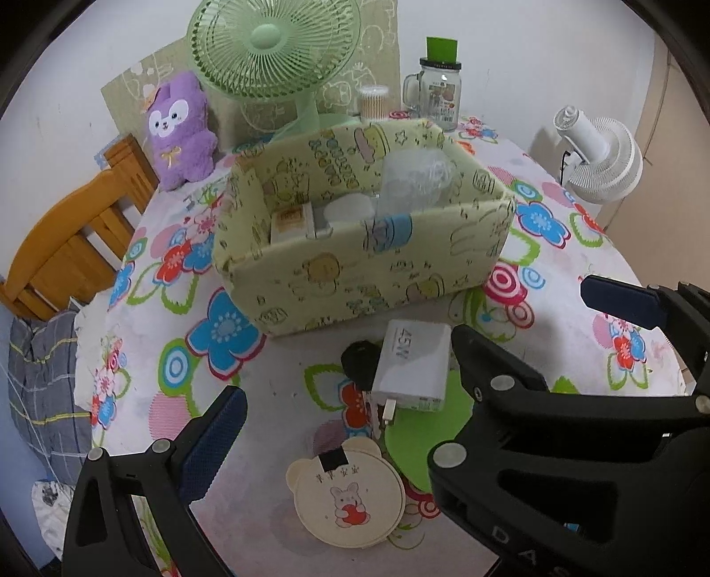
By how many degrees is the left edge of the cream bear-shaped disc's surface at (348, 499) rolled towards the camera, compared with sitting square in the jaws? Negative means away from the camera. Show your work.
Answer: Normal (right, down, forward): (-0.09, -0.58, -0.81)
Line between the fingertips: (1.00, 0.01, 0.00)
Result: -5
